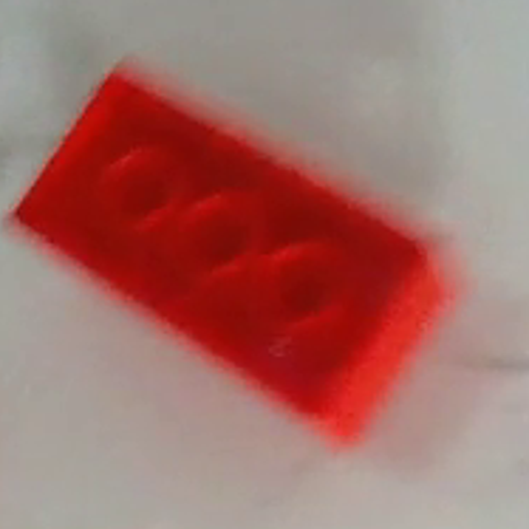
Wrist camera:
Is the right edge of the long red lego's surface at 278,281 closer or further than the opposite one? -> Closer
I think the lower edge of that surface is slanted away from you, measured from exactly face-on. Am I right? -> No
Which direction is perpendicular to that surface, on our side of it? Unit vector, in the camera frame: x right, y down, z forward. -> (-0.34, -0.34, -0.88)
